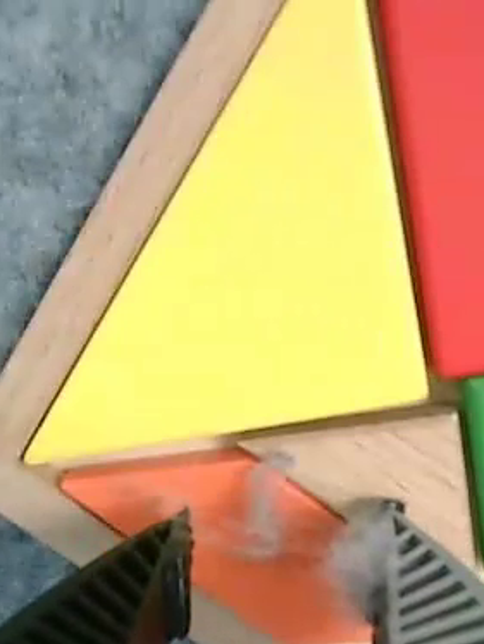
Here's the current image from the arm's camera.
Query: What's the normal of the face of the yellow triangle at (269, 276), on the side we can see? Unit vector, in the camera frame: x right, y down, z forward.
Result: (-0.14, 0.17, -0.98)
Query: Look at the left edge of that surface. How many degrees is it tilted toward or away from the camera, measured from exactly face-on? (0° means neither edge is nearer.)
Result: 6 degrees away
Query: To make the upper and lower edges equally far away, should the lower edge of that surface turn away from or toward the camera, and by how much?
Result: turn it 6 degrees toward the camera
